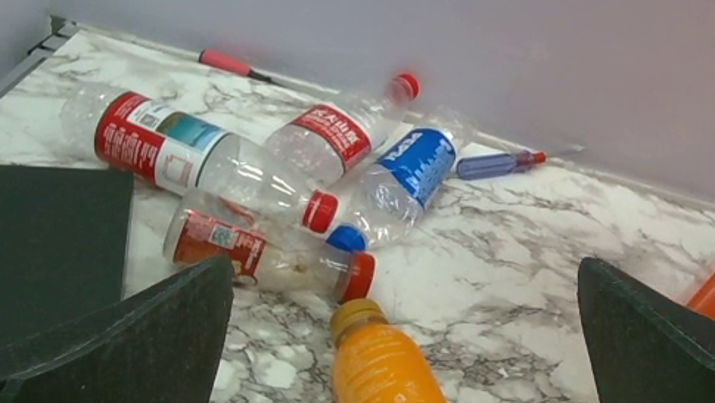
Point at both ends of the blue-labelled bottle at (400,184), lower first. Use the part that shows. (345,255) and (456,112)
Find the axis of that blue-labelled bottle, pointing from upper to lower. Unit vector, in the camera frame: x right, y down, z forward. (-0.54, 0.66, -0.53)
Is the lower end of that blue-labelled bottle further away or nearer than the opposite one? Nearer.
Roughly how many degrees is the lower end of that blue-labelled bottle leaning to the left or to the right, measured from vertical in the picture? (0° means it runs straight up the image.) 38° to the left.
